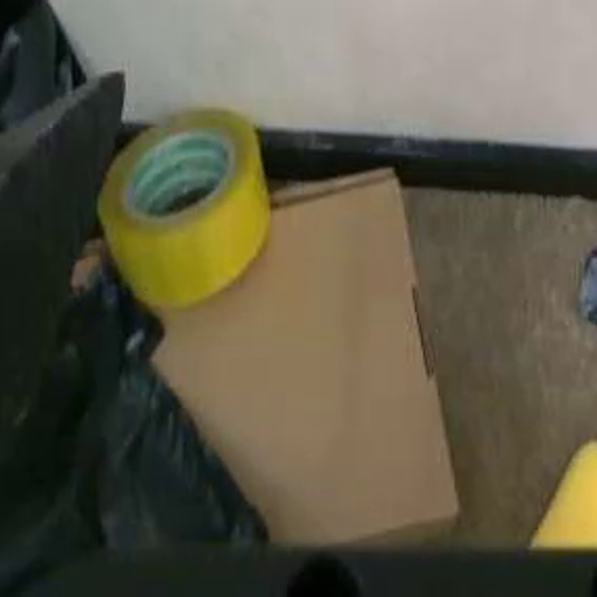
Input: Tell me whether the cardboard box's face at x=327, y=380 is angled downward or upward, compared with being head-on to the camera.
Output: Upward.
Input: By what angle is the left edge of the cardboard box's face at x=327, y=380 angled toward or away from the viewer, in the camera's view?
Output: Away from the viewer by 7°.
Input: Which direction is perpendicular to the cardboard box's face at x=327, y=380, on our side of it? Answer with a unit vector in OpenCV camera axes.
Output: (-0.15, -0.34, -0.93)
